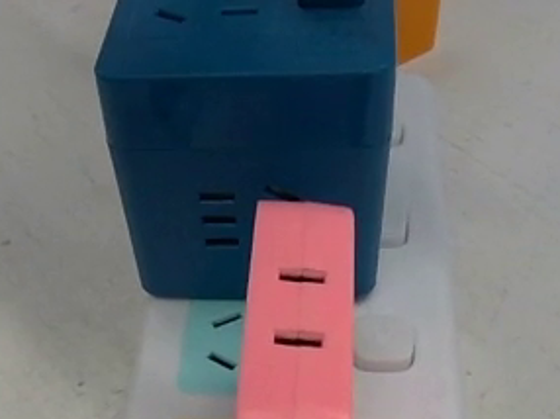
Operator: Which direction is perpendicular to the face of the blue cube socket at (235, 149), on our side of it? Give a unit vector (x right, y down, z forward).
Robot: x=-0.04, y=0.63, z=-0.78
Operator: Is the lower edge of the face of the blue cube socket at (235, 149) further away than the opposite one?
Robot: yes
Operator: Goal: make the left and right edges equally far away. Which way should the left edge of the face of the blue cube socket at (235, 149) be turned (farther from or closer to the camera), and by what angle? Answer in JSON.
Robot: {"turn": "closer", "degrees": 5}
